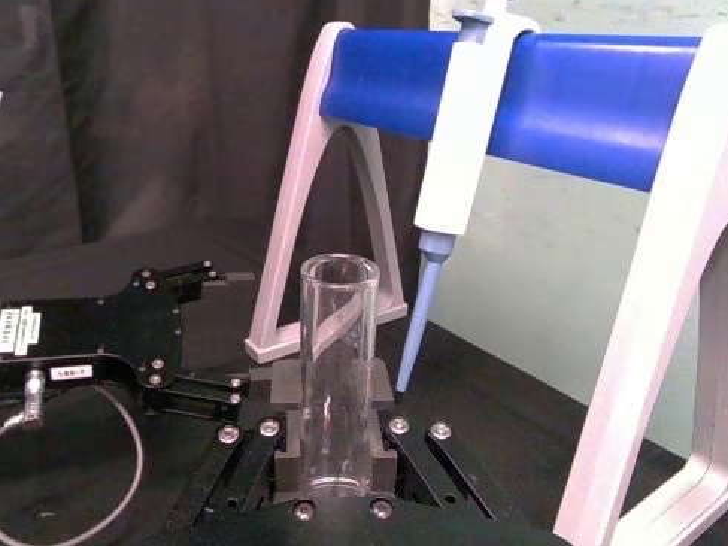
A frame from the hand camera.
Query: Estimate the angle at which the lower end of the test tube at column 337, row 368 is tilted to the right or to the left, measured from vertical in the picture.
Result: 1 degree to the left
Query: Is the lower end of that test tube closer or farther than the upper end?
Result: farther
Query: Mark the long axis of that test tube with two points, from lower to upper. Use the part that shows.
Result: column 336, row 496 and column 338, row 254
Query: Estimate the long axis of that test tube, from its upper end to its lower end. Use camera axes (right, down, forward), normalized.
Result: (-0.02, 0.96, 0.27)
